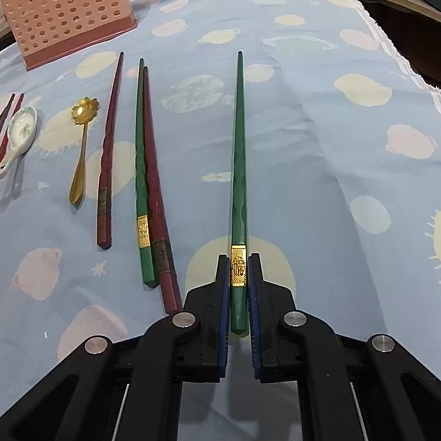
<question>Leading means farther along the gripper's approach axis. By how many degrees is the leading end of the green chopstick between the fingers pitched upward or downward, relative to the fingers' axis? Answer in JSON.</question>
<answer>{"direction": "up", "degrees": 38}</answer>
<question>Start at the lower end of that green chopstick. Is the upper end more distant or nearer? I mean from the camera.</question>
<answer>More distant.</answer>
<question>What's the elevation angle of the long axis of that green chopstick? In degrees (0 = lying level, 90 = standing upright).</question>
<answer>3 deg.</answer>
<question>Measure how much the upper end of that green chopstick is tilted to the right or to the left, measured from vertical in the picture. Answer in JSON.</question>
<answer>{"direction": "none", "degrees": 0}</answer>
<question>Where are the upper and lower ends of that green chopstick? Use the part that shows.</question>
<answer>[240, 51] and [238, 335]</answer>
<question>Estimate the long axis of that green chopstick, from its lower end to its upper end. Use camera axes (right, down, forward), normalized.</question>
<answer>(0.04, -0.85, 0.52)</answer>
